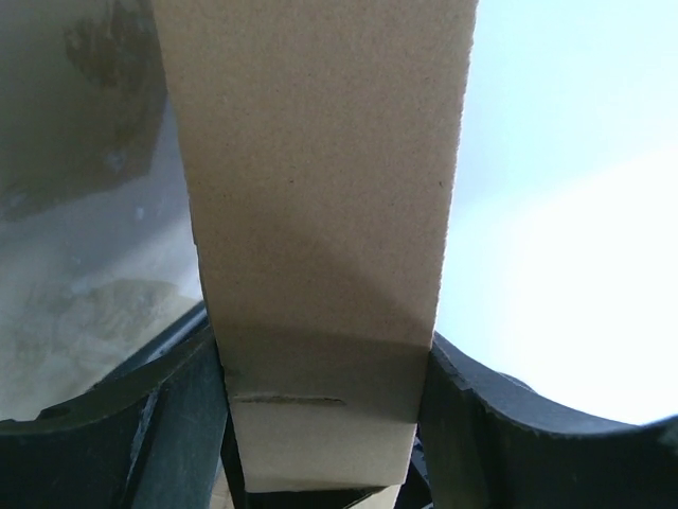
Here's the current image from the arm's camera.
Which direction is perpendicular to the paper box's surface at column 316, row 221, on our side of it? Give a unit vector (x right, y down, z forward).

[-0.06, 0.51, -0.86]

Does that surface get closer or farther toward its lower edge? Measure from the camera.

Farther

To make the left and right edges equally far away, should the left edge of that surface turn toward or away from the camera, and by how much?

Turn it 7° toward the camera

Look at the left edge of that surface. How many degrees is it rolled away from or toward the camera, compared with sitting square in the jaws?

3° away from the camera

